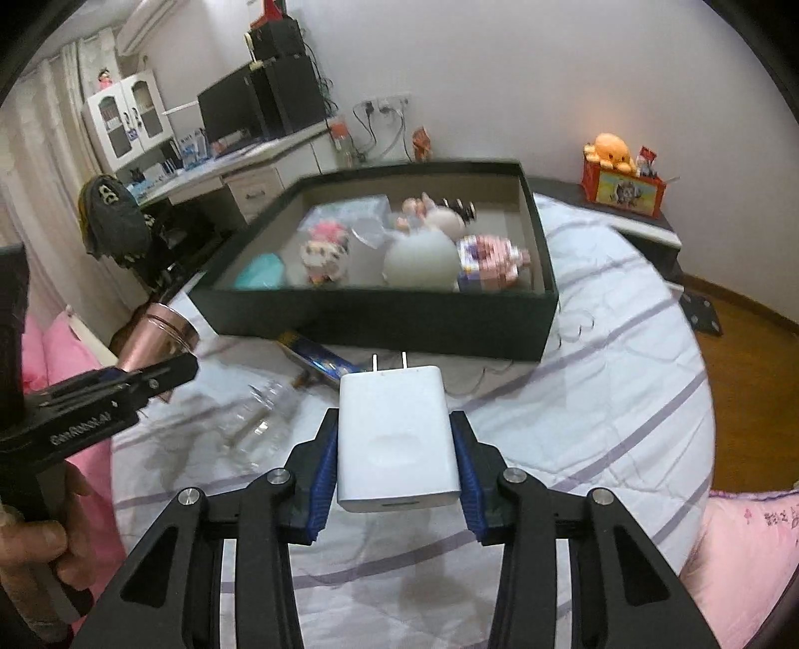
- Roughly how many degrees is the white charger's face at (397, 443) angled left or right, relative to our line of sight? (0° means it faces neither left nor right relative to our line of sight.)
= Left by 6 degrees
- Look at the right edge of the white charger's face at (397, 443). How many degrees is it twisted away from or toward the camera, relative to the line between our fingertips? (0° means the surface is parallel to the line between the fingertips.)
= Toward the camera by 6 degrees
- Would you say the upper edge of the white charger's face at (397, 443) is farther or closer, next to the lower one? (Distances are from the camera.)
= Farther
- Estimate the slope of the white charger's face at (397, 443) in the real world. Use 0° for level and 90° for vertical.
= 5 degrees
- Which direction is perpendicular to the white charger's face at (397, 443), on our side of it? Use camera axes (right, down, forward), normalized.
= (-0.09, -0.66, -0.75)
